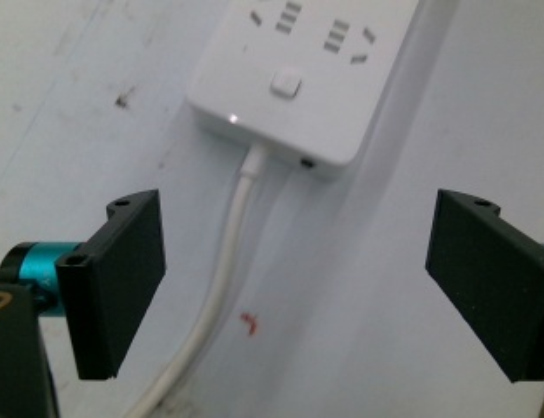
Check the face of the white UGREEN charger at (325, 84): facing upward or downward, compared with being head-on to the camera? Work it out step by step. Normal (right, down, forward): [0.04, -0.16, -0.99]
Result: upward
